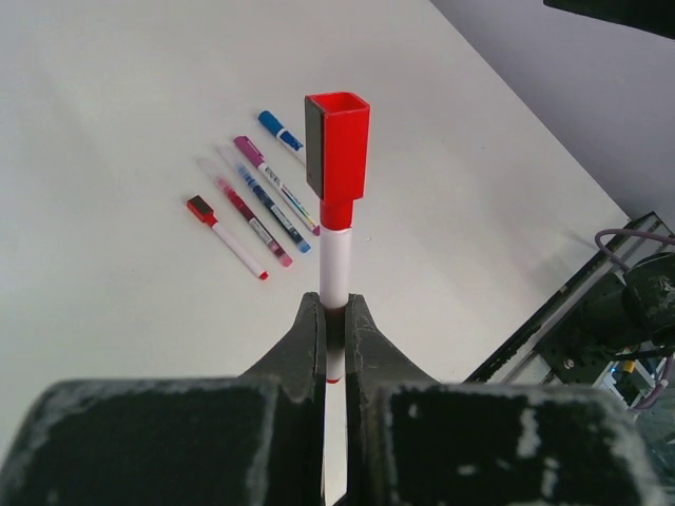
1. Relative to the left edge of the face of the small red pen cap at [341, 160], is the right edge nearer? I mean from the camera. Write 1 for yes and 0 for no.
0
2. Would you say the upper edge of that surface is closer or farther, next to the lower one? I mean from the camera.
Closer
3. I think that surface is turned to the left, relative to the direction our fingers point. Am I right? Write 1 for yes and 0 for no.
0
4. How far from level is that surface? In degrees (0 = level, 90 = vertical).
63°
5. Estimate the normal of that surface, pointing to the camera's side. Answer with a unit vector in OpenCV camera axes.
x=0.40, y=0.59, z=-0.70
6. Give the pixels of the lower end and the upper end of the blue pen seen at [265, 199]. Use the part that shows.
[308, 251] and [220, 144]
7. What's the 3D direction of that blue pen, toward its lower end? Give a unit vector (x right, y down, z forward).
x=0.63, y=0.75, z=-0.19
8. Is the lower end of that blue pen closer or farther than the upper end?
Closer
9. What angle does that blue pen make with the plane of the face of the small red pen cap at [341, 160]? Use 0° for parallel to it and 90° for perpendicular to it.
56°
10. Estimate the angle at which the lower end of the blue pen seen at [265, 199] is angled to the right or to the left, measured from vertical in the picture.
39° right
